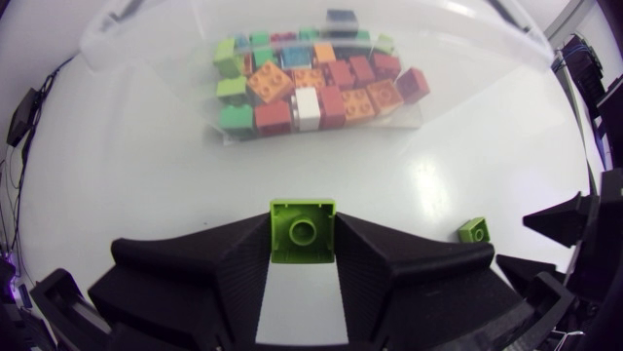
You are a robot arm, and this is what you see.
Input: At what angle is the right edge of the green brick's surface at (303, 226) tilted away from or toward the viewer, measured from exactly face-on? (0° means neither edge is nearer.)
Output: 1 degree away
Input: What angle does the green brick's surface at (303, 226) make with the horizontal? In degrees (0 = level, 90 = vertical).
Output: 15 degrees
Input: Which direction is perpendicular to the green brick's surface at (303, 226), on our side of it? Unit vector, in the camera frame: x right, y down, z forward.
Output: x=0.06, y=0.04, z=-1.00
